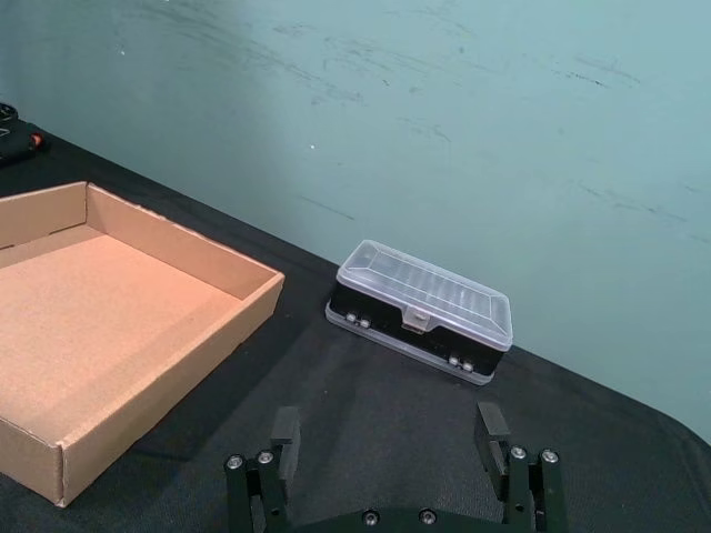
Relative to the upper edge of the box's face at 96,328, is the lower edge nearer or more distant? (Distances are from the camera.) Nearer.
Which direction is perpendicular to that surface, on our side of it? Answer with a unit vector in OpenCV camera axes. [0.32, -0.84, -0.45]
